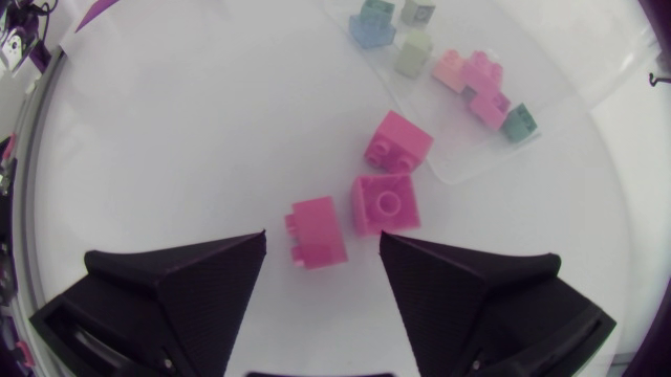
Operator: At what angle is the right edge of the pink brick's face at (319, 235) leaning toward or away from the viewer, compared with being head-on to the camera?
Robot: Away by 2°
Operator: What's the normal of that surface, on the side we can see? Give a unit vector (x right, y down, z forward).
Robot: (0.10, -0.30, -0.95)
